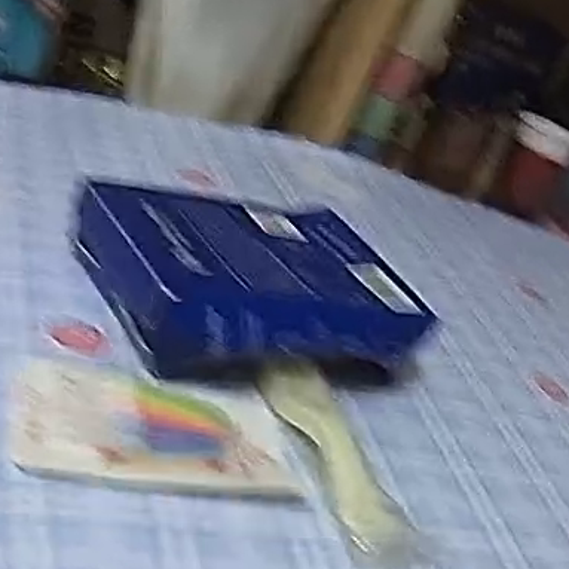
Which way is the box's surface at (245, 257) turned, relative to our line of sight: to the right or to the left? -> to the right
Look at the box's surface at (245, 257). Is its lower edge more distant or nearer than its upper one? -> nearer
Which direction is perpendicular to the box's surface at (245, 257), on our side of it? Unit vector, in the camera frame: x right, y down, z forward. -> [0.38, -0.86, -0.36]
